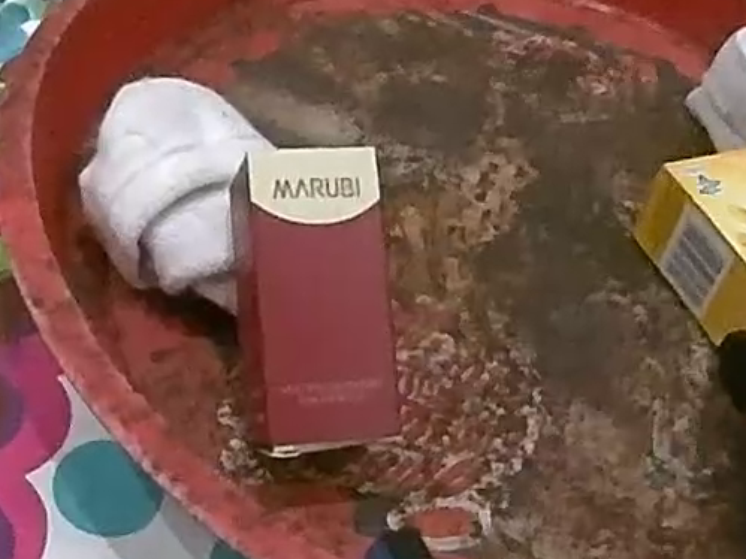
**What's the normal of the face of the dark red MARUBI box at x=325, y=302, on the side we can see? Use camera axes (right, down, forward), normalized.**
(0.29, -0.16, -0.94)

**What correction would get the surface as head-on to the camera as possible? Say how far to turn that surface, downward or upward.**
Turn it down by 8 deg.

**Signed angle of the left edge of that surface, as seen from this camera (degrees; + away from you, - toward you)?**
-14

